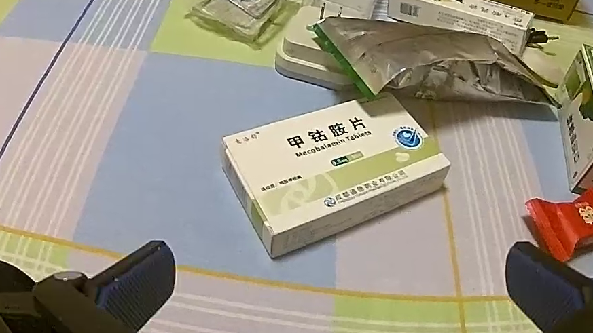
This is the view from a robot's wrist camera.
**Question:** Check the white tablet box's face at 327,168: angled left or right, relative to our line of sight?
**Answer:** right

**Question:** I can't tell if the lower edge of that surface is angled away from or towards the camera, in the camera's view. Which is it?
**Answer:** towards

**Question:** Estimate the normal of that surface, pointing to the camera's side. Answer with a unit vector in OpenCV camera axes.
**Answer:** [0.11, -0.62, -0.78]

